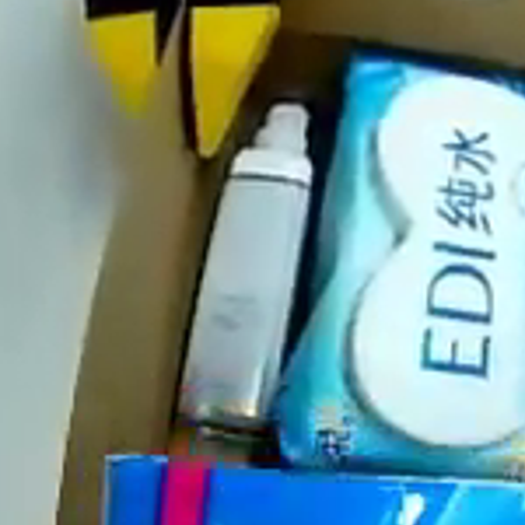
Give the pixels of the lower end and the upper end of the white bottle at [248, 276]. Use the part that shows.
[216, 455] and [287, 100]

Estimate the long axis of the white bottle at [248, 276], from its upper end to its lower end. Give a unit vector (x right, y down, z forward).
x=-0.17, y=0.90, z=-0.41

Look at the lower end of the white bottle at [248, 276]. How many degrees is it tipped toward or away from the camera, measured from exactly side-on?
25 deg toward the camera

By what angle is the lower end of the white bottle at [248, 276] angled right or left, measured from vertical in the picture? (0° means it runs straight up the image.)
11 deg left

